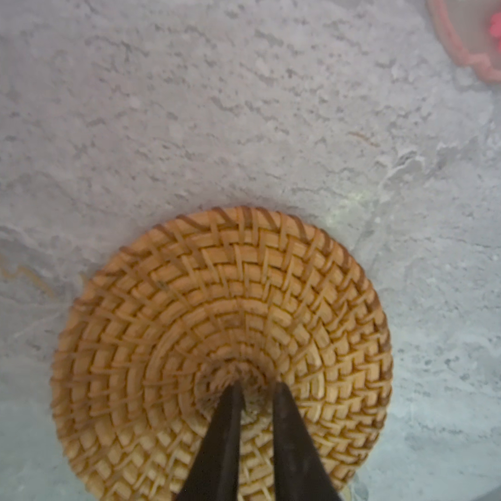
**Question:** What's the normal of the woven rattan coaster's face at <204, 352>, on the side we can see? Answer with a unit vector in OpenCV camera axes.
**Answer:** (0.12, 0.21, -0.97)

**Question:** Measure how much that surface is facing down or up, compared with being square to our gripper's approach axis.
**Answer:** up by 19°

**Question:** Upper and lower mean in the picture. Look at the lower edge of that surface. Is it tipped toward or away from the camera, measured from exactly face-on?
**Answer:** away from the camera

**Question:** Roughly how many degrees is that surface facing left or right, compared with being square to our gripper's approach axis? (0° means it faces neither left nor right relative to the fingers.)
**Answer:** right by 9°

